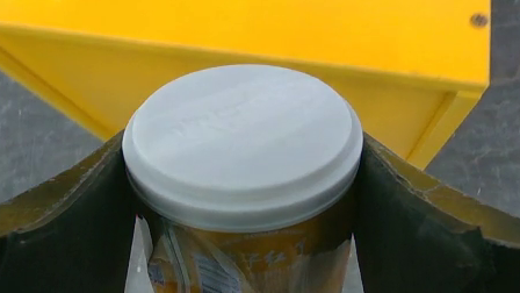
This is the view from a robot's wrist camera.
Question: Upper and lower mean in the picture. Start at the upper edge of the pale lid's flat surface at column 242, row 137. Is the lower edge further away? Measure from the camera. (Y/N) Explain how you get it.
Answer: Normal (right, down, forward): [0.00, -0.75, -0.66]
Result: N

